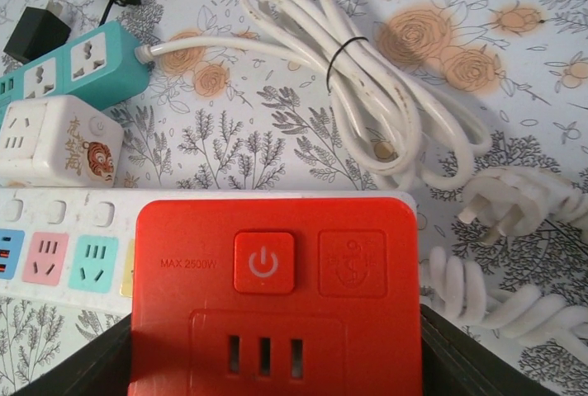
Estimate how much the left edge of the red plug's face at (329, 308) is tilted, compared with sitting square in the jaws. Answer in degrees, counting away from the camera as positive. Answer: 8
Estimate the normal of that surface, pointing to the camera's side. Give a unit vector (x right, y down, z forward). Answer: x=-0.11, y=-0.13, z=-0.99
